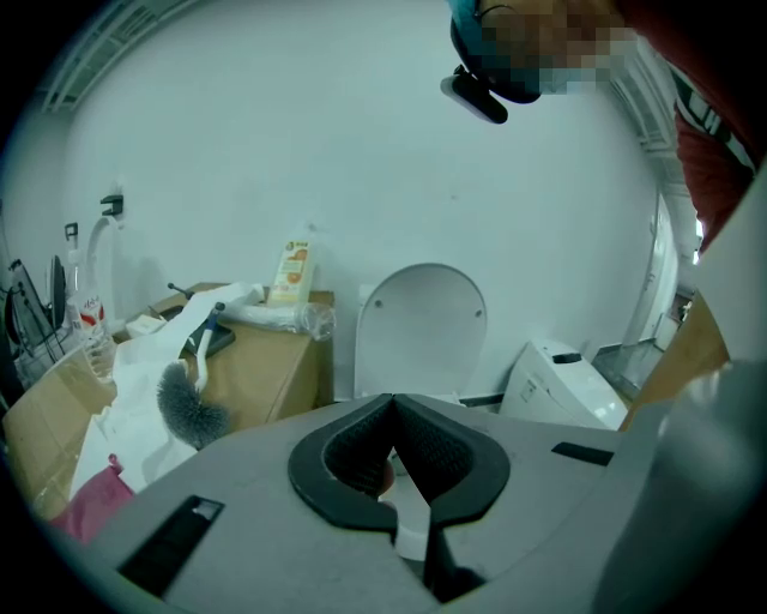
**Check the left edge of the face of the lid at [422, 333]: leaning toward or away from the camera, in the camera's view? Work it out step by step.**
Normal (right, down, forward): (0.09, 0.30, -0.95)
Result: toward the camera

